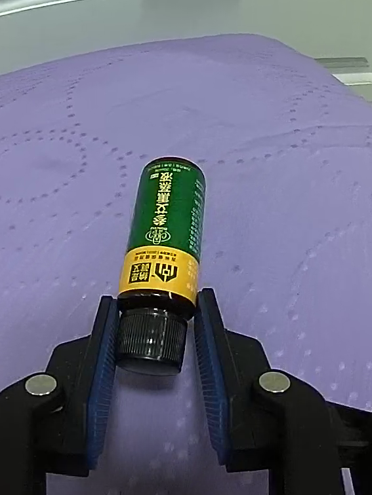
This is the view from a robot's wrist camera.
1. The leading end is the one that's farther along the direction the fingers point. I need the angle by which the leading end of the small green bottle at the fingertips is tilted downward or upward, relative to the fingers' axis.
Up by 44°.
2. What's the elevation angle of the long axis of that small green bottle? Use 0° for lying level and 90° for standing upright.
12°.
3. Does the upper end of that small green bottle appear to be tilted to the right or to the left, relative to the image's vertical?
Right.
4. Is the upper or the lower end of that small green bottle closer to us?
Lower.
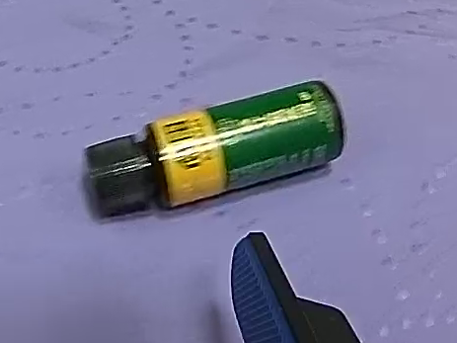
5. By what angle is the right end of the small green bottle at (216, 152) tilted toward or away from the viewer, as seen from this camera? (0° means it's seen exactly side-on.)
Away by 10°.
